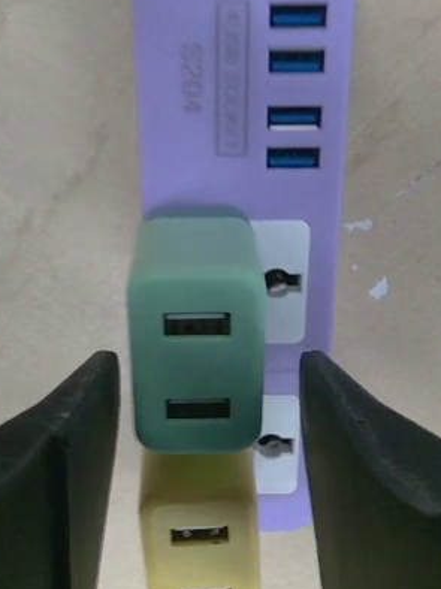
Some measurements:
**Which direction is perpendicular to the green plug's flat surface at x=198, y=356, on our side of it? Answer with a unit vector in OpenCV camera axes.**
(0.05, 0.35, -0.94)

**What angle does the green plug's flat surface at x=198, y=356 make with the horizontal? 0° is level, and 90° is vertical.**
3 deg

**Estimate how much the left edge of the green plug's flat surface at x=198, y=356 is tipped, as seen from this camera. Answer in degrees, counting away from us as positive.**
-1

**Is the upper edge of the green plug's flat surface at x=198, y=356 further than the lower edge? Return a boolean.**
false

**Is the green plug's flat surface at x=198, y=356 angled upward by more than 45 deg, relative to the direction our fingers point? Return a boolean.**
false

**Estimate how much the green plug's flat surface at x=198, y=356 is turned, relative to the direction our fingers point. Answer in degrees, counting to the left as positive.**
-3

